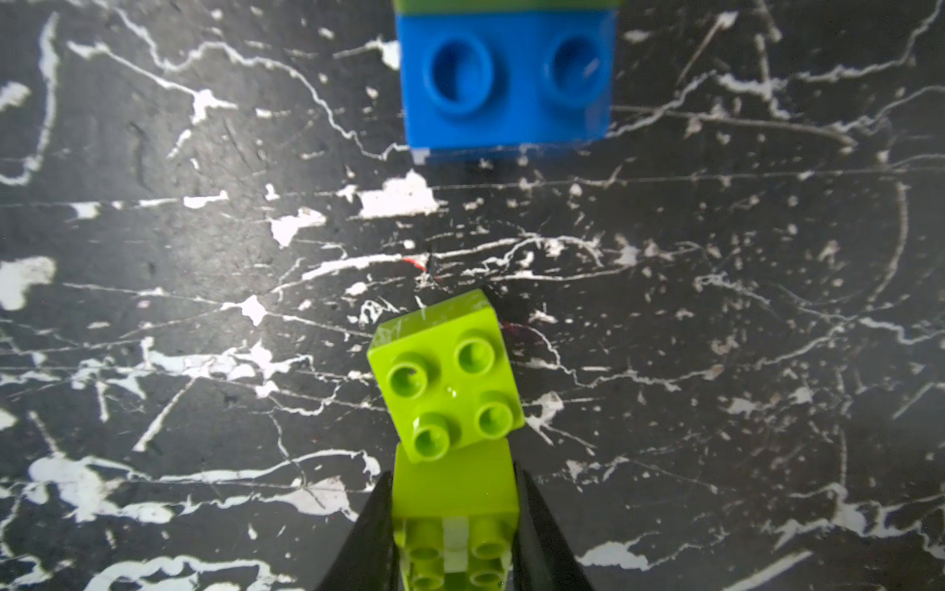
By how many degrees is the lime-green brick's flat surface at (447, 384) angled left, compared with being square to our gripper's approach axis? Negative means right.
-6
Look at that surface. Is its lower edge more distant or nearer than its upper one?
more distant
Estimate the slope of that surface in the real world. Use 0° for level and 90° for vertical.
6 degrees
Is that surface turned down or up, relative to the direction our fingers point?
up
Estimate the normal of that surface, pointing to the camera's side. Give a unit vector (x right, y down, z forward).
[0.14, 0.15, -0.98]
